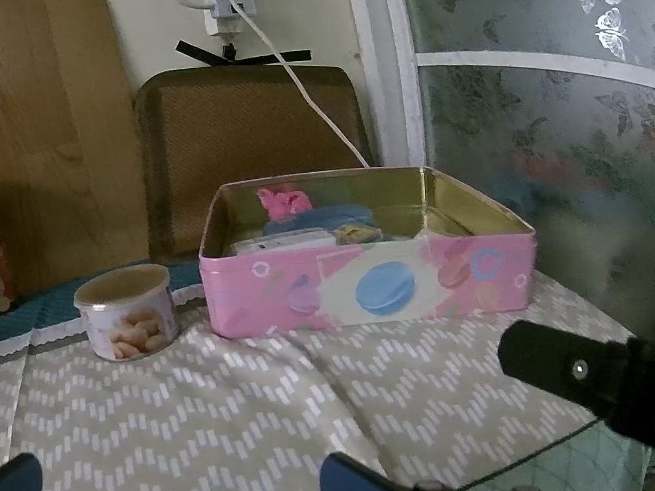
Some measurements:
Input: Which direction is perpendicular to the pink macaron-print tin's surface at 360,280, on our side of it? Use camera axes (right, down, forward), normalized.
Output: [0.16, 0.29, -0.94]
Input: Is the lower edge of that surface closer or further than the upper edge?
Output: Further
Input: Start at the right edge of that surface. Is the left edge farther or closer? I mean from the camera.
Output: Closer
